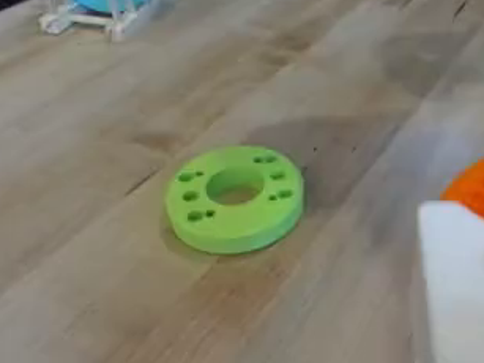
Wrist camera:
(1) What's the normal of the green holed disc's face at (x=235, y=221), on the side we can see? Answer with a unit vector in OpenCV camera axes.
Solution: [-0.11, -0.73, -0.67]
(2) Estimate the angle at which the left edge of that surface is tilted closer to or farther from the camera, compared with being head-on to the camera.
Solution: 10 deg farther from the camera
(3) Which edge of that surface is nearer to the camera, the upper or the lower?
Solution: the lower edge
